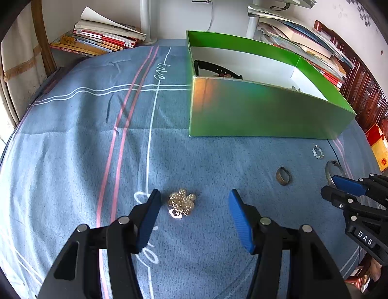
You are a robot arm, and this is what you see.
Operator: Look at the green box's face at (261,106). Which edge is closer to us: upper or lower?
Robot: upper
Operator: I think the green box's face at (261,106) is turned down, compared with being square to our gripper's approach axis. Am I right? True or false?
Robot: true
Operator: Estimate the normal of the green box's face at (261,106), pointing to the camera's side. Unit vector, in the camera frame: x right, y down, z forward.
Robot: [0.07, 0.84, -0.54]
